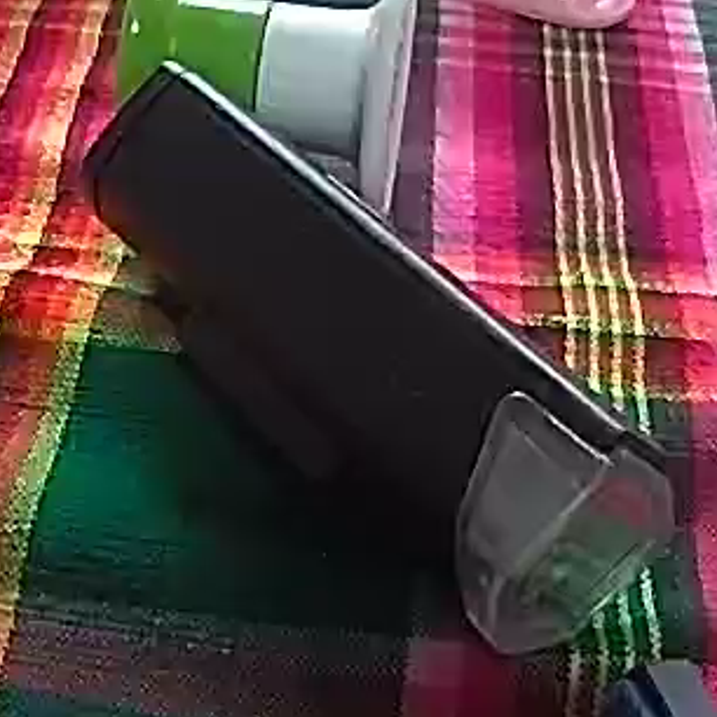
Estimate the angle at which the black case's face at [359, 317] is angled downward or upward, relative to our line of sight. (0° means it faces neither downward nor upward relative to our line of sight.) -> up by 15°
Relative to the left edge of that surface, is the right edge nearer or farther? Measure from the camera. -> nearer
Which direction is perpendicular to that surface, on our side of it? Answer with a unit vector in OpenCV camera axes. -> (-0.43, -0.21, -0.88)
